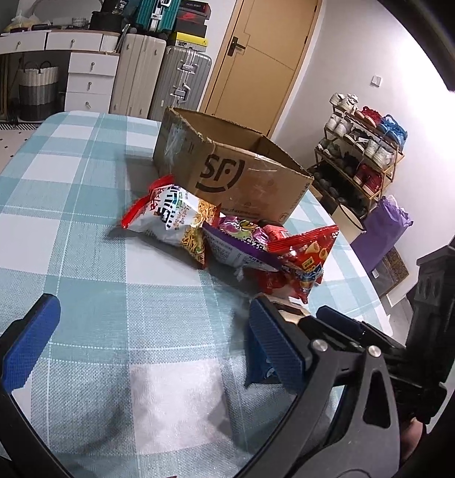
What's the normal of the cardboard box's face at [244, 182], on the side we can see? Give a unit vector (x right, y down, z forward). x=0.36, y=0.72, z=-0.59
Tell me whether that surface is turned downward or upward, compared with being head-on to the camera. Down
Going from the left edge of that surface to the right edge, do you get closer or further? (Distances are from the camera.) Further
